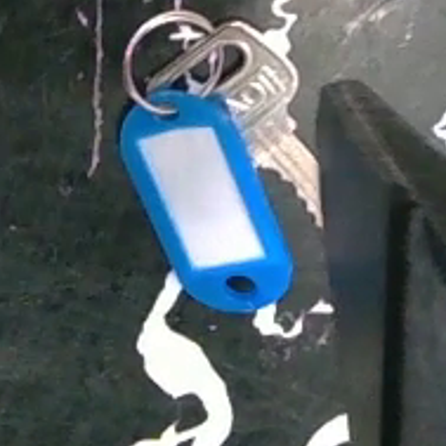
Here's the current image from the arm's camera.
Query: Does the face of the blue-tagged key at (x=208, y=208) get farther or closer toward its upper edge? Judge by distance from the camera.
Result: closer
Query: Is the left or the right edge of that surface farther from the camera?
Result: left
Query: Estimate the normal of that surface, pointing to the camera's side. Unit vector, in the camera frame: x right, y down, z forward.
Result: [-0.16, 0.61, -0.77]
